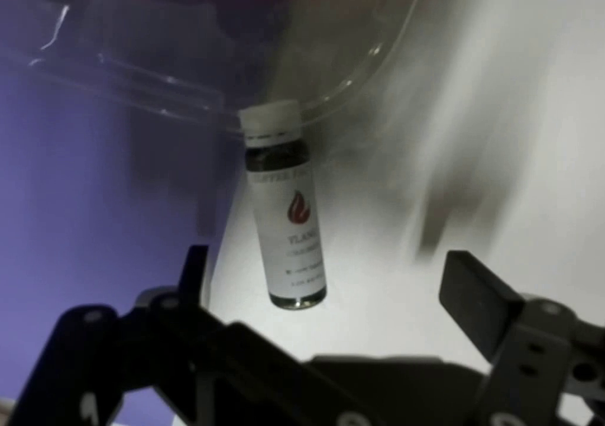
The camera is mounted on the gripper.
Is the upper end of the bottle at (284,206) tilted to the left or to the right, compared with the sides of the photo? left
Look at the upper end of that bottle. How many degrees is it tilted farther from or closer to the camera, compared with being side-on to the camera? closer by 14 deg
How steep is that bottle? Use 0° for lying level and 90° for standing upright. 3 deg
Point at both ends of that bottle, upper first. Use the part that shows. (269,103) and (300,309)
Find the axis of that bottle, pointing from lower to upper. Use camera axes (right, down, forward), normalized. x=-0.13, y=-0.96, z=-0.25
